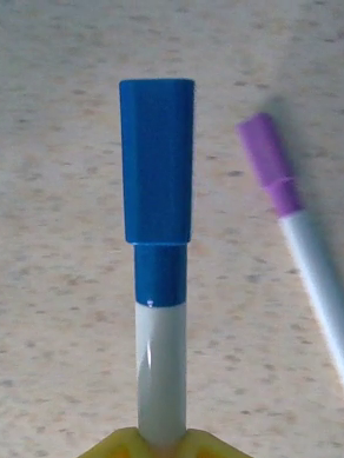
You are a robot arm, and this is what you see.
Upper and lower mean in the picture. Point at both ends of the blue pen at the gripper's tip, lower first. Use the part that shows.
[165, 448] and [154, 79]
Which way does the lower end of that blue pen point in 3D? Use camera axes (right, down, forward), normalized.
x=0.02, y=0.99, z=0.16
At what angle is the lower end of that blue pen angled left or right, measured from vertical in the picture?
Right by 2 degrees.
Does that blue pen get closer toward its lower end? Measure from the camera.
No.
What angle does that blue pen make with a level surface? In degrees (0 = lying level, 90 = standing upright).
11 degrees.
